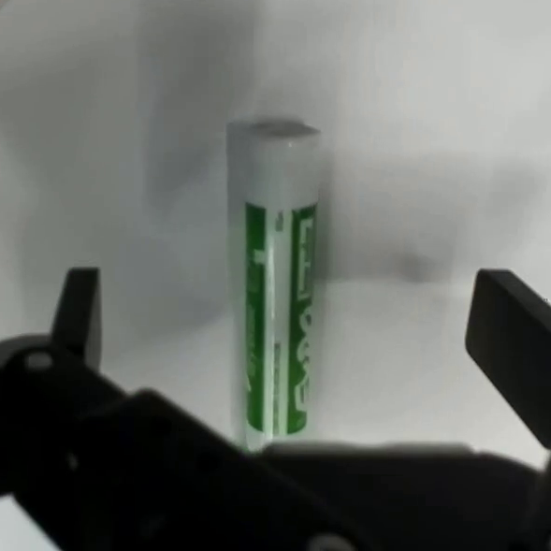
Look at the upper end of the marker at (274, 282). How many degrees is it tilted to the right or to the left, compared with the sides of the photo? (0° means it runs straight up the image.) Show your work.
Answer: Ends: upper (271, 121); lower (277, 450)
Result: Left by 1 degree
